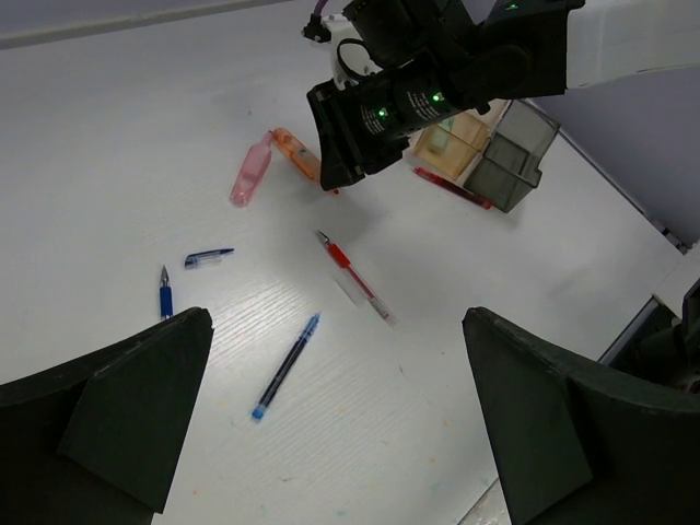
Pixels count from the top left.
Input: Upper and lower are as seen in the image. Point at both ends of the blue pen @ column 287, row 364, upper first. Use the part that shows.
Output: column 319, row 314 and column 254, row 419
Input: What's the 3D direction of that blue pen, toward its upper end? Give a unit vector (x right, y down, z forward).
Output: x=0.44, y=-0.71, z=0.55
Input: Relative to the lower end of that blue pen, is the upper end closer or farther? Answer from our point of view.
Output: farther
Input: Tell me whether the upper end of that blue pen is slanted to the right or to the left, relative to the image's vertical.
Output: right
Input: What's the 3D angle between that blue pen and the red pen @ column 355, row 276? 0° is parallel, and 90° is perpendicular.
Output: 69°
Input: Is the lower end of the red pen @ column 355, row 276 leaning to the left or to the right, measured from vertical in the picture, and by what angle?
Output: 39° right
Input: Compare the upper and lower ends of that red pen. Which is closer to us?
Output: lower
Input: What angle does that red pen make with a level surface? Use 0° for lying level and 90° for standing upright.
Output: 3°
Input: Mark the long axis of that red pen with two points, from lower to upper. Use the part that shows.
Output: column 393, row 323 and column 317, row 230
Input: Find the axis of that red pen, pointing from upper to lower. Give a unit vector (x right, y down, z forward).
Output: x=0.62, y=0.76, z=-0.17
